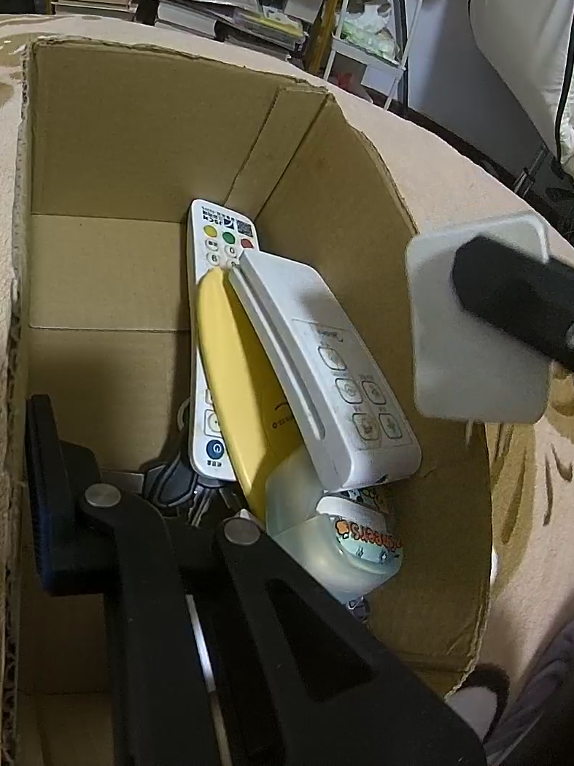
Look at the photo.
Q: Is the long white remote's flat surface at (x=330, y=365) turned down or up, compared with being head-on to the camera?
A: up
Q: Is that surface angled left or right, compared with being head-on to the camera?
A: right
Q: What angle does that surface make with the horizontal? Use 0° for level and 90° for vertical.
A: 20°
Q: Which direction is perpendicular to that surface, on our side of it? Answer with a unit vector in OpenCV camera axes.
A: [0.51, -0.63, -0.59]
